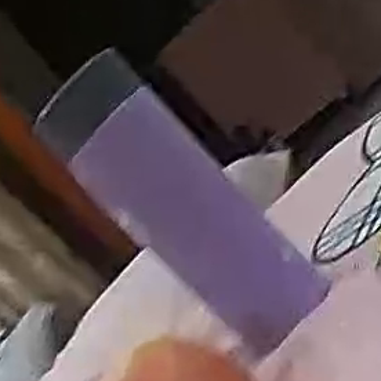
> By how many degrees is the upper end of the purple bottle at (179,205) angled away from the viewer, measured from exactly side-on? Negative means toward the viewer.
-2
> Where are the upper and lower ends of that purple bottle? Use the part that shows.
(68,80) and (298,327)
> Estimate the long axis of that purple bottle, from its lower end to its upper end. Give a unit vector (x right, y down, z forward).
x=-0.70, y=-0.71, z=-0.03
